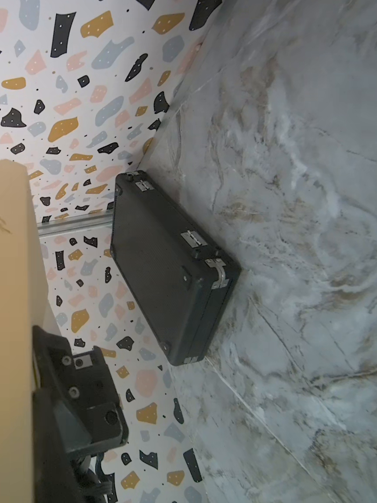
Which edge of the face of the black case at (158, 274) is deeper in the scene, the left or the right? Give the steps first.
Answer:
Normal (right, down, forward): (-0.84, 0.17, -0.51)
Result: the left edge
